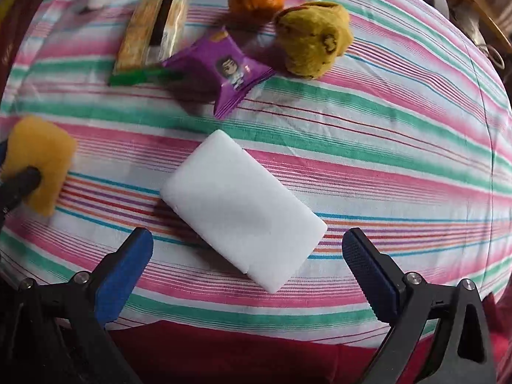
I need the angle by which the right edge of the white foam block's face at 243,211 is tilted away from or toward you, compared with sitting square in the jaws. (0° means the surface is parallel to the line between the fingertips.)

away from me by 5°

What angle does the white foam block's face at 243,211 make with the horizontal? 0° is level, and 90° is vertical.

3°

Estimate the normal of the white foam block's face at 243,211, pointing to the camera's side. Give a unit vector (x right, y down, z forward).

x=0.13, y=-0.10, z=-0.99

